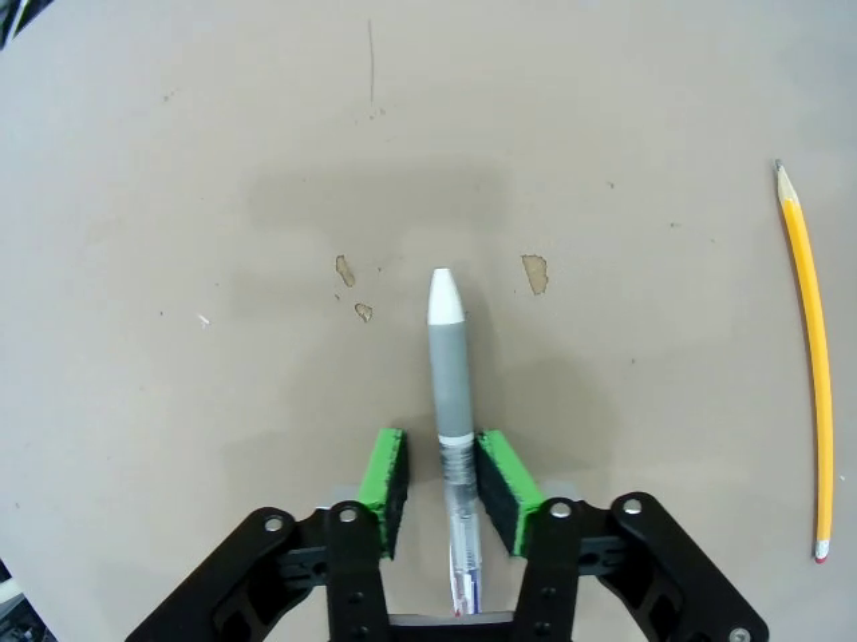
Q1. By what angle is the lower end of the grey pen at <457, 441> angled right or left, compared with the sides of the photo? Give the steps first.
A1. Ends: lower <471, 614>; upper <441, 269>
Result: 5° right

